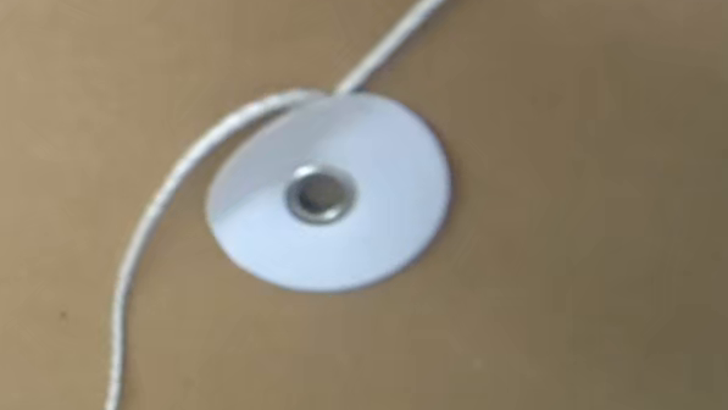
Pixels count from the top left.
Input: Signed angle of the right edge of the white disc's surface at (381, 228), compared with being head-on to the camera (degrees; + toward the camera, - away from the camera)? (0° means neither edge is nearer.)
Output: -6
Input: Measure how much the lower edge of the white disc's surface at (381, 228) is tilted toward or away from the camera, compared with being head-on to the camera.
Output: Away from the camera by 29°
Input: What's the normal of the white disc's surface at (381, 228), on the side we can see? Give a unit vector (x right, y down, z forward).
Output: (0.09, 0.47, -0.88)
